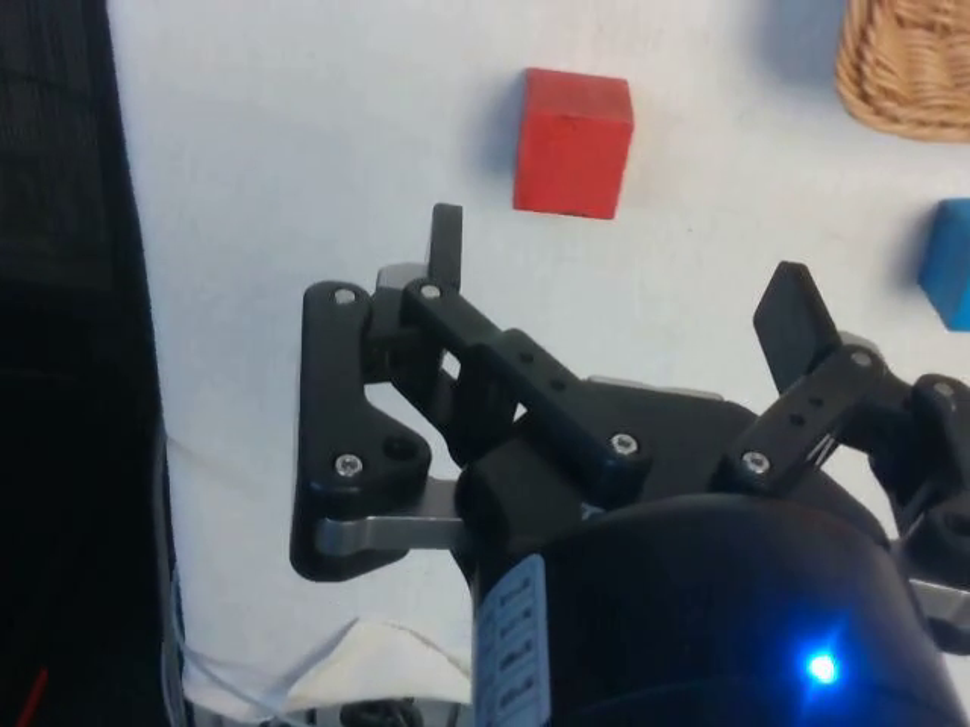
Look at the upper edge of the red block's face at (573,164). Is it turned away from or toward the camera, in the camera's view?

toward the camera

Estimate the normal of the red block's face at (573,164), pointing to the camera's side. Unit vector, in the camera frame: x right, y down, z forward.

[-0.07, 0.62, -0.78]

